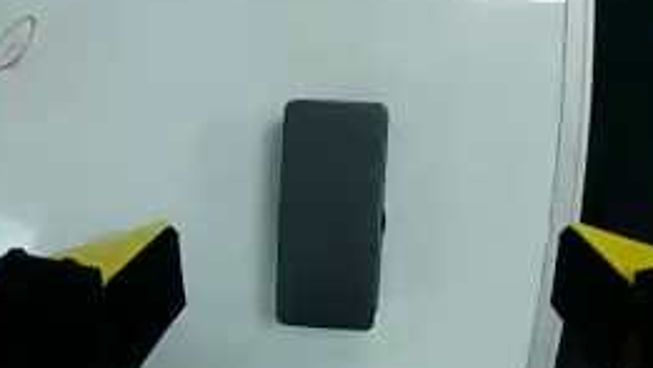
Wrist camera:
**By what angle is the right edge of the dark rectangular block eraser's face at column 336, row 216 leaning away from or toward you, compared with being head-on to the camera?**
3 degrees toward me

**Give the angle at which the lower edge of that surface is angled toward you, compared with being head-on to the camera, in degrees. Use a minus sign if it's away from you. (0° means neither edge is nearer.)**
-8

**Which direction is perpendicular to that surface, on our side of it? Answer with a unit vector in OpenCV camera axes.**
x=-0.08, y=0.08, z=-0.99

